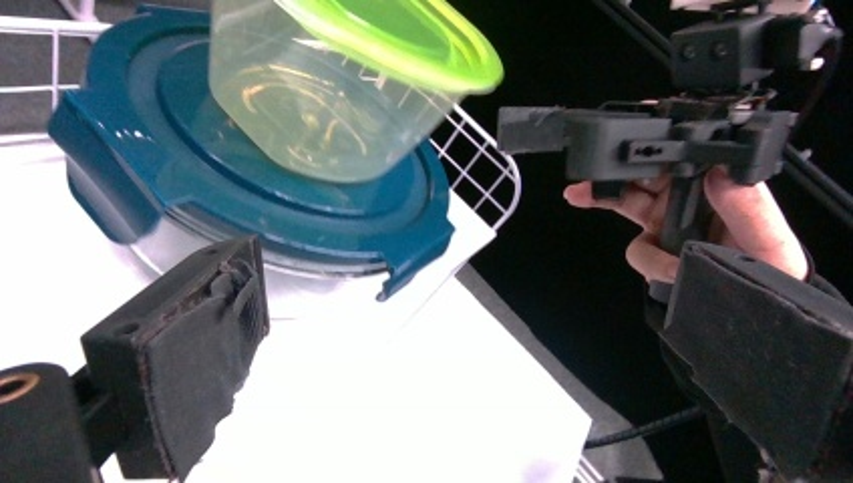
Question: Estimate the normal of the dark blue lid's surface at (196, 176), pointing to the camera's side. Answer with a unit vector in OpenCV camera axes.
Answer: (0.53, -0.62, -0.58)

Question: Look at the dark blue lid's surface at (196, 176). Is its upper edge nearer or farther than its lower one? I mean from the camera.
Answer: farther

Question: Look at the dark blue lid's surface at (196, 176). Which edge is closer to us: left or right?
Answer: left

